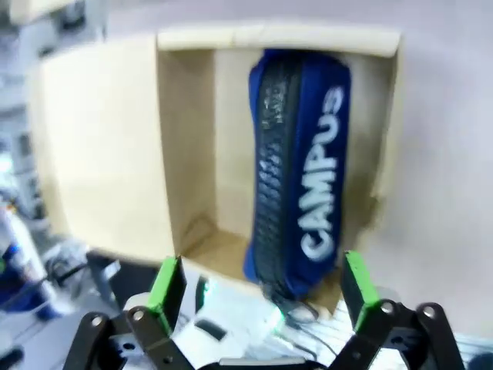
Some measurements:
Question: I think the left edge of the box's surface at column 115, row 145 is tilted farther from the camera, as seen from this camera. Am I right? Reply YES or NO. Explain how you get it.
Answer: Normal (right, down, forward): x=-0.27, y=0.38, z=-0.89
Result: YES

